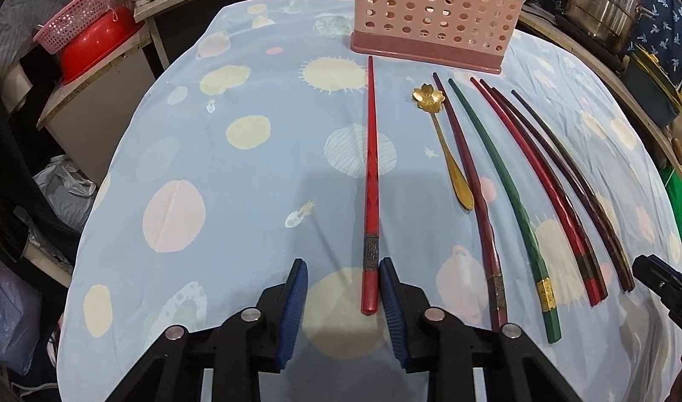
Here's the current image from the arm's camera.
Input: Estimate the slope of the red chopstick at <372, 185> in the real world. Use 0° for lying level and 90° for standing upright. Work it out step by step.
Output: Ends: lower <368, 315>; upper <370, 56>
Axis, upper to lower (right, down, forward): (-0.07, 0.84, -0.54)
Up: (0.03, -0.53, -0.85)
Result: 0 degrees
